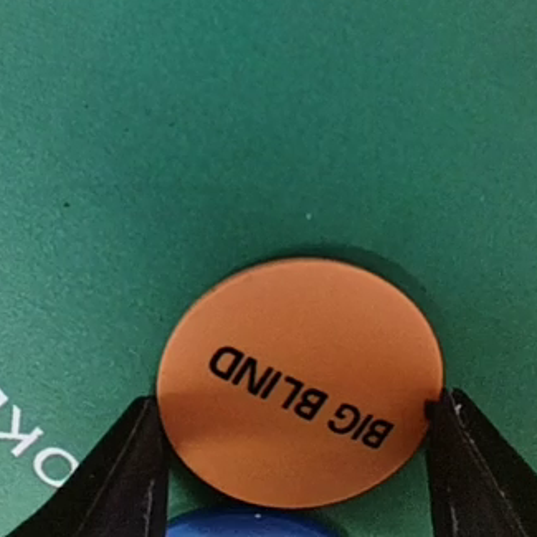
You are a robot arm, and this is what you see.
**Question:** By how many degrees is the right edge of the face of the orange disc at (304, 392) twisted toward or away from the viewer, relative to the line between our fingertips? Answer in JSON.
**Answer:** {"direction": "away", "degrees": 1}

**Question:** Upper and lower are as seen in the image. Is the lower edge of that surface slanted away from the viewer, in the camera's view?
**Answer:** yep

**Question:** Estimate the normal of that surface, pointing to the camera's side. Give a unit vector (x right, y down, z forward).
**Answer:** [-0.02, 0.21, -0.98]

